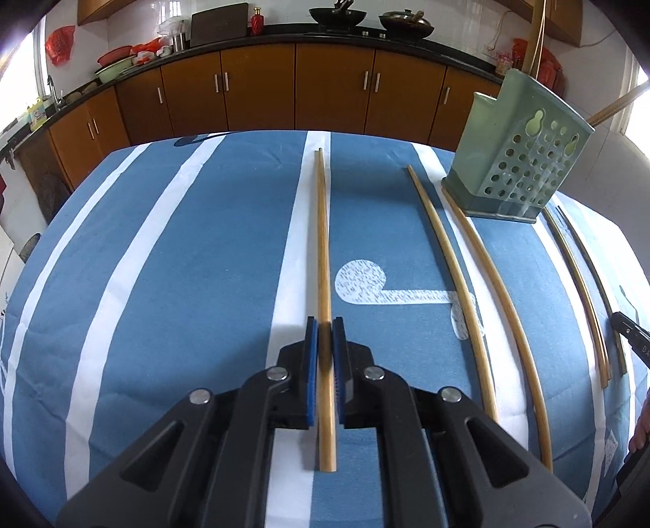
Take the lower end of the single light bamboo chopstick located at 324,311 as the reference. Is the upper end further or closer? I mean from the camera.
Further
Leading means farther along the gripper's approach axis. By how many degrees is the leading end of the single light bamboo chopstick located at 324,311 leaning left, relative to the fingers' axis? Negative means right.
1
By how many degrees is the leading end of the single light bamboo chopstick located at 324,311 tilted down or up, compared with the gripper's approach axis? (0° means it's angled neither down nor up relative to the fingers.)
37 degrees up
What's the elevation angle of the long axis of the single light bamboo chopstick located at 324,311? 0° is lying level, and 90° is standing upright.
1 degree
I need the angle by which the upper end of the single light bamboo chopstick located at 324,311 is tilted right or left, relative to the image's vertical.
1 degree left
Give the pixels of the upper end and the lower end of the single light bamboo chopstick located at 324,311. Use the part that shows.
320,148 and 328,472
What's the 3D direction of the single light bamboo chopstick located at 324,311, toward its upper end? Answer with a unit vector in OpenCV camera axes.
x=-0.02, y=-0.78, z=0.62
